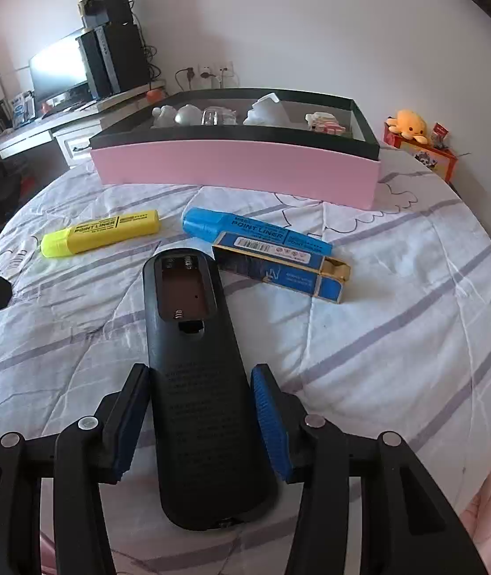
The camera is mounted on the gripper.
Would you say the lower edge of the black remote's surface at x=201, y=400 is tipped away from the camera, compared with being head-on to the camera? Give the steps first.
Normal (right, down, forward): (0.14, -0.69, -0.72)
Result: no
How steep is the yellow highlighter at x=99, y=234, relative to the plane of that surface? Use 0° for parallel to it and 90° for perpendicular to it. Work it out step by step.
Ends: right x=160, y=219; left x=40, y=252
Axis, left to right (right, down, forward): (0.97, -0.18, 0.15)
Other normal: (0.14, -0.69, -0.72)
Result: 8 degrees
